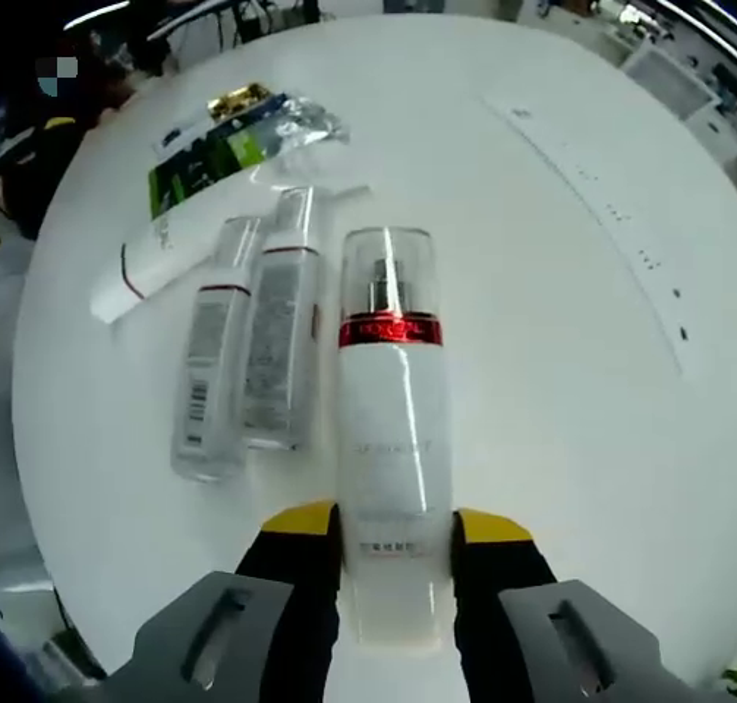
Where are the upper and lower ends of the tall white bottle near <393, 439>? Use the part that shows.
<384, 226> and <404, 647>

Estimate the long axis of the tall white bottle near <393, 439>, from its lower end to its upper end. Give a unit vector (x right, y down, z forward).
[-0.02, -0.96, 0.27]

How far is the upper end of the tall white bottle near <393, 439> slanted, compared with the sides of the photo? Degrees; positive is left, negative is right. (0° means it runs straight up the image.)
3

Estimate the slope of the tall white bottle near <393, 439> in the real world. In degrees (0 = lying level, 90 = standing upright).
1°

